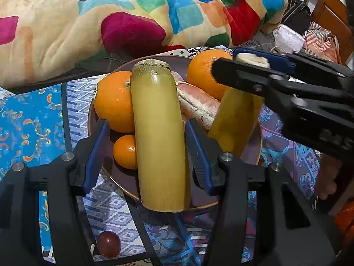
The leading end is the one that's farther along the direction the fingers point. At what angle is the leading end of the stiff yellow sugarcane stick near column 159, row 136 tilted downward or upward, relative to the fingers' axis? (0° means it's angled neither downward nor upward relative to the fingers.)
49° up
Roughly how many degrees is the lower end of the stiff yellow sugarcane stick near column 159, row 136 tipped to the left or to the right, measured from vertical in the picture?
7° right
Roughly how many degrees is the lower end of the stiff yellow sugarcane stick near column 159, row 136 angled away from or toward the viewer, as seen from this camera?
8° toward
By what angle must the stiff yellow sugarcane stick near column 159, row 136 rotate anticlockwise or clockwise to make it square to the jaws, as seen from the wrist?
turn it 8° clockwise
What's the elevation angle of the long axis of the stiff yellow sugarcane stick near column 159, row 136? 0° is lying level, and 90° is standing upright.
17°
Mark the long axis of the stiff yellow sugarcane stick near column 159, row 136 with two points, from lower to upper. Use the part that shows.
column 168, row 213 and column 150, row 58
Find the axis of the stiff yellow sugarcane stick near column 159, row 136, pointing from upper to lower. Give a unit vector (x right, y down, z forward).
[0.15, 0.98, -0.12]
